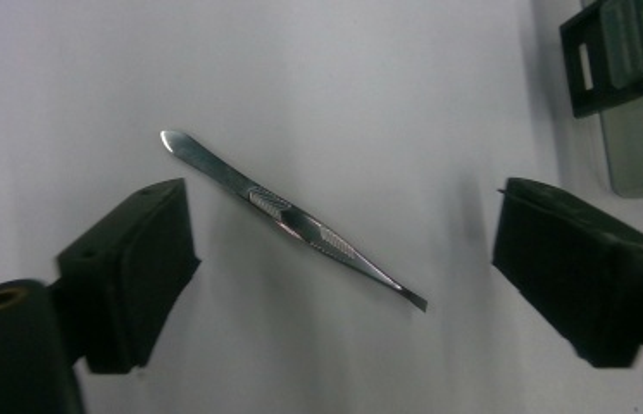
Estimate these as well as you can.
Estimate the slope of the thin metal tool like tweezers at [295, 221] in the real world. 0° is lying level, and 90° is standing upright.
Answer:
1 degree.
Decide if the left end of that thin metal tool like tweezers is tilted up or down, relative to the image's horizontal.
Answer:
Up.
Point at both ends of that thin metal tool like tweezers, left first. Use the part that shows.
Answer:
[161, 132] and [426, 308]
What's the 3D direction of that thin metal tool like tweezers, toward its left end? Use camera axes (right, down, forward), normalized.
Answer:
[-0.83, -0.55, -0.03]
